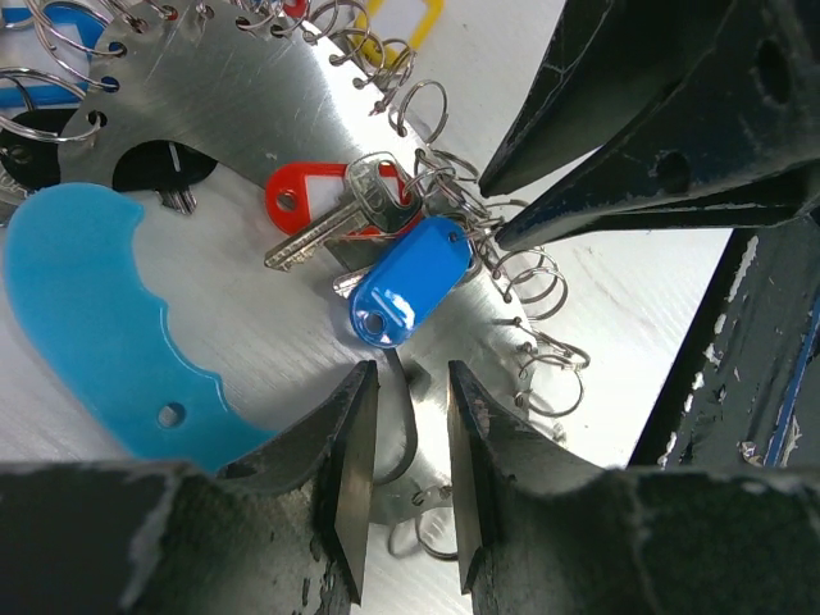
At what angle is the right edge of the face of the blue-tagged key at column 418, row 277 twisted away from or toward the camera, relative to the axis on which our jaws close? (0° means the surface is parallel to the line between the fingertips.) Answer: 26 degrees away
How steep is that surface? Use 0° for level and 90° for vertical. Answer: 2 degrees
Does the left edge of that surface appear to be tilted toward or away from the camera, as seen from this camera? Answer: toward
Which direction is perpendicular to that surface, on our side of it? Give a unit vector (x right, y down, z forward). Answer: [0.43, -0.10, -0.90]
